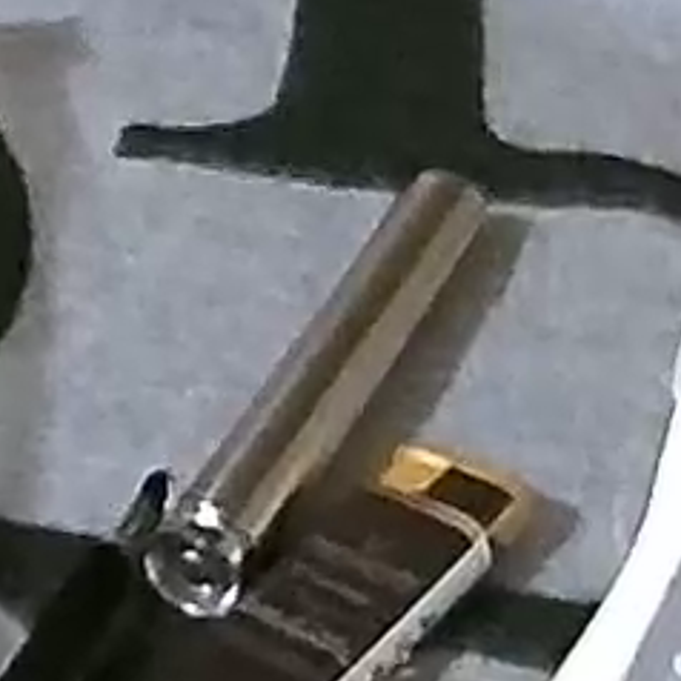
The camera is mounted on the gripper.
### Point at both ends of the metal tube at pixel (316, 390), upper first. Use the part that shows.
(463, 179) and (165, 597)

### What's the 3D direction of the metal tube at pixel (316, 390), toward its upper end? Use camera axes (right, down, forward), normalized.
(0.40, -0.55, 0.74)

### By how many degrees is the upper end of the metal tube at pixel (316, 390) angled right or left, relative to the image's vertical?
Right by 35 degrees.

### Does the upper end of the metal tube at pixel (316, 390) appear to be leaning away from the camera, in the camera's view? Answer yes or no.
Yes.

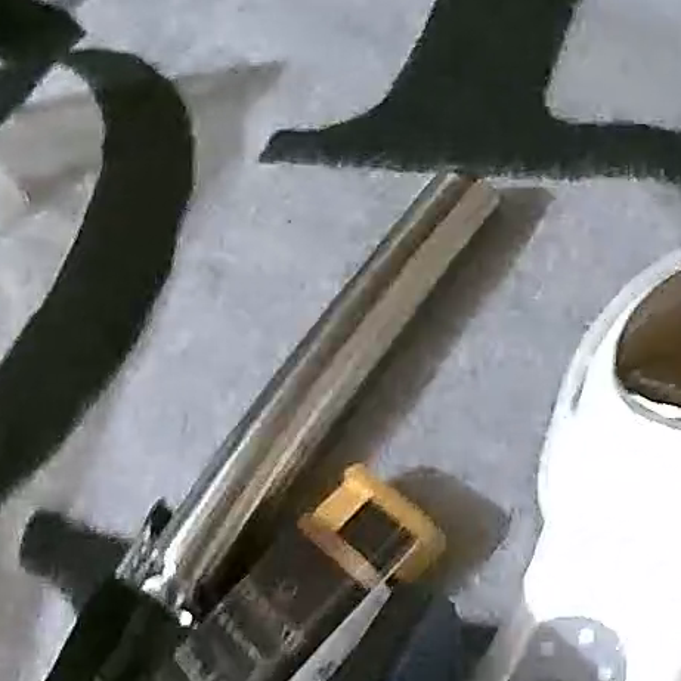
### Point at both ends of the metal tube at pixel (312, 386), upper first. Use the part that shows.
(483, 179) and (157, 603)

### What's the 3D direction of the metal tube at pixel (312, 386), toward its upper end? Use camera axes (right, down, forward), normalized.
(0.59, -0.72, 0.37)

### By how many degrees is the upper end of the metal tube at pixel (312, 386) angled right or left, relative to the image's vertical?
Right by 38 degrees.

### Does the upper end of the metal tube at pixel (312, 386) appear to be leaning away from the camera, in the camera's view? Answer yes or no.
Yes.

